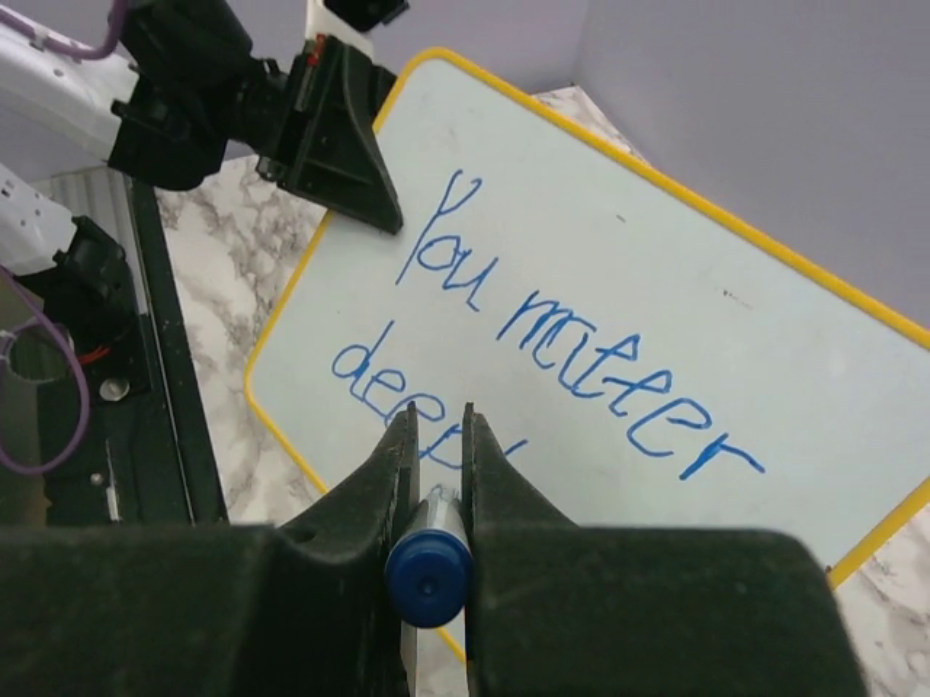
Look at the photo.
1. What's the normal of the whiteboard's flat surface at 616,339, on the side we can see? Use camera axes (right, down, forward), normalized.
(-0.48, -0.03, -0.87)
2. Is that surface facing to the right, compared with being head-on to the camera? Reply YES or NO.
NO
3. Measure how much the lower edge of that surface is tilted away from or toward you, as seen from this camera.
Toward by 3 degrees
